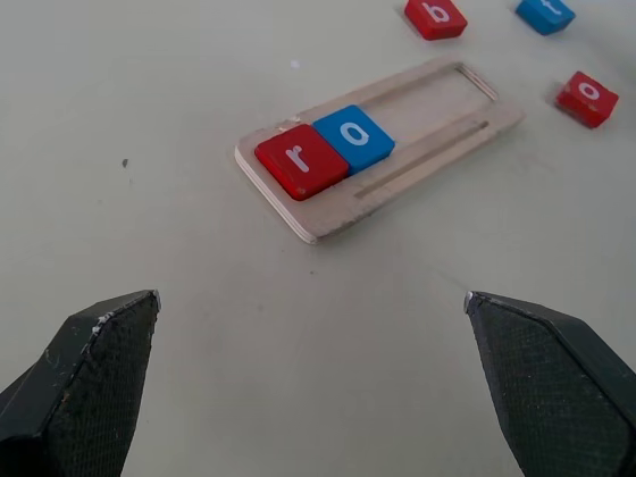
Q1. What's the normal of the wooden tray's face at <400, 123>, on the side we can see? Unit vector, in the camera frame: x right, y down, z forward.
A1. x=0.32, y=-0.52, z=-0.79

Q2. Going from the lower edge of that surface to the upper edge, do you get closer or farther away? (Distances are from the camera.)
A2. Farther away

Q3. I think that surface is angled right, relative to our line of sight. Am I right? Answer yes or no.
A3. Yes

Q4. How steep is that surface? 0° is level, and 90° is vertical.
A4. 1°

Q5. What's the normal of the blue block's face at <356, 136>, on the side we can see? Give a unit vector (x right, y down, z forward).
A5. x=0.28, y=-0.54, z=-0.80

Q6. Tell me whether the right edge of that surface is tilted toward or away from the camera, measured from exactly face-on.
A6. Away from the camera

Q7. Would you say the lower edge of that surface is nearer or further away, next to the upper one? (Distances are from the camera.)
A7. Nearer

